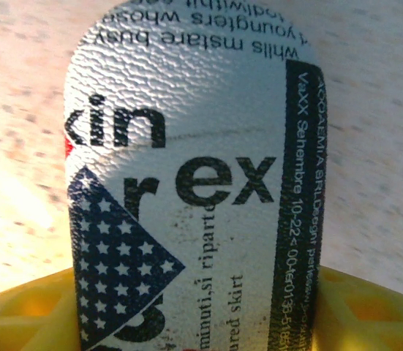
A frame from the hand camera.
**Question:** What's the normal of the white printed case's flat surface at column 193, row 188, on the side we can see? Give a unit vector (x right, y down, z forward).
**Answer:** (0.15, 0.12, -0.98)

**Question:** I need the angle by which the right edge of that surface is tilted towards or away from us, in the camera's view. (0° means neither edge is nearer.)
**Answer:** away by 7 degrees

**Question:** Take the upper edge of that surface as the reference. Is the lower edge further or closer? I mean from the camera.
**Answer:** further

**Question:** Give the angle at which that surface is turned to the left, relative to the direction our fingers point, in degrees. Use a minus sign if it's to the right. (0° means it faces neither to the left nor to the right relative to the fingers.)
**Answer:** -10

